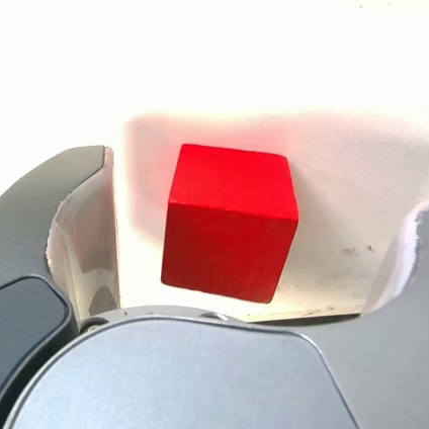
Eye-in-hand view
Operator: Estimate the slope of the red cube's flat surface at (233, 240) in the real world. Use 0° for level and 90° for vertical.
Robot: 6°
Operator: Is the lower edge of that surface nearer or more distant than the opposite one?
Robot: more distant
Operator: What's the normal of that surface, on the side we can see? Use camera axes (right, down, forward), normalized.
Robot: x=-0.04, y=0.52, z=-0.85
